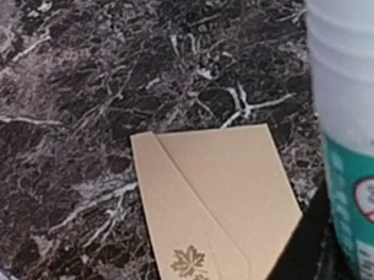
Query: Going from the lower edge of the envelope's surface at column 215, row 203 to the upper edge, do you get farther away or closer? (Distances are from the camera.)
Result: farther away
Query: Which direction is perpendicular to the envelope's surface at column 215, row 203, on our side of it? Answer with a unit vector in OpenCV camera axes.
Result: [0.06, -0.52, -0.85]
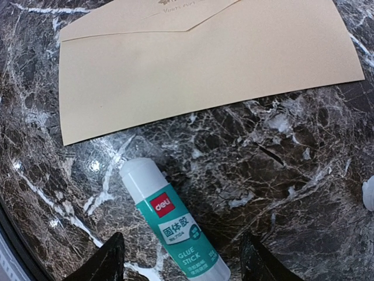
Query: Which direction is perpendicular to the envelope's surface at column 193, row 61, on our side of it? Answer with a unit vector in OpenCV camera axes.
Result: [-0.20, -0.02, -0.98]
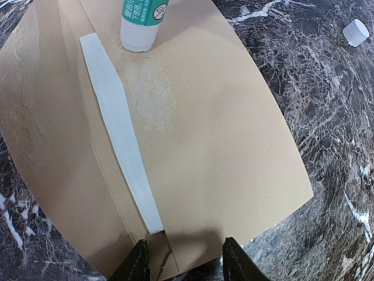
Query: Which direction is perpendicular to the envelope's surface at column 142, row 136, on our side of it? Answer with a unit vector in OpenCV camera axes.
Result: [0.12, -0.17, -0.98]
